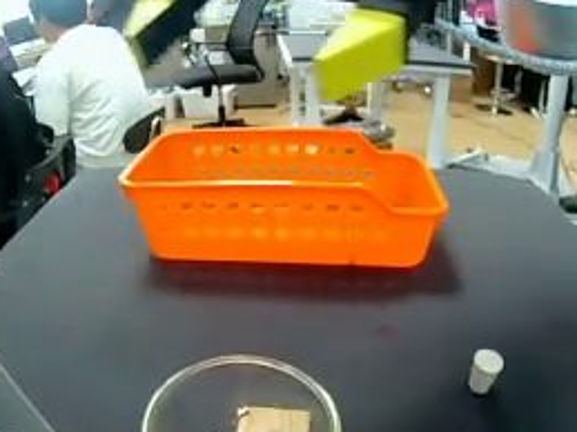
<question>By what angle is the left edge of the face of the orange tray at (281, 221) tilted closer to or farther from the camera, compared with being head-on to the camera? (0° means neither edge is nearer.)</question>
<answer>6° farther from the camera.</answer>
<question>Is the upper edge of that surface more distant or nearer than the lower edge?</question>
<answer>Nearer.</answer>
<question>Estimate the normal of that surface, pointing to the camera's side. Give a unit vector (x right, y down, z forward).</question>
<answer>(-0.08, 0.59, -0.80)</answer>
